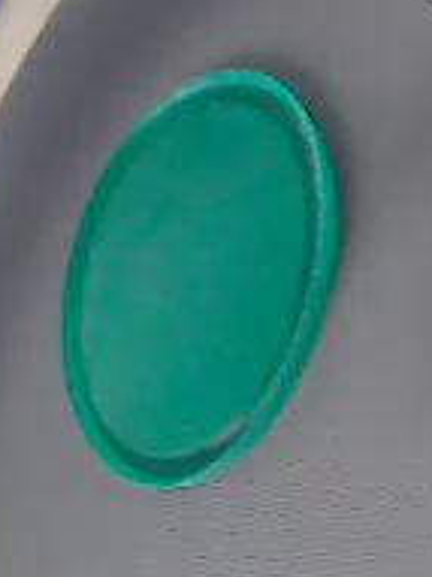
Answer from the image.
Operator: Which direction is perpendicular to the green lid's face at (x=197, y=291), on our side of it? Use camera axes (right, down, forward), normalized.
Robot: x=-0.54, y=-0.22, z=-0.81
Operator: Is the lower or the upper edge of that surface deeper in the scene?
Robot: the upper edge
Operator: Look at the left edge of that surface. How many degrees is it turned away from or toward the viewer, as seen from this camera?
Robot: away from the viewer by 35°
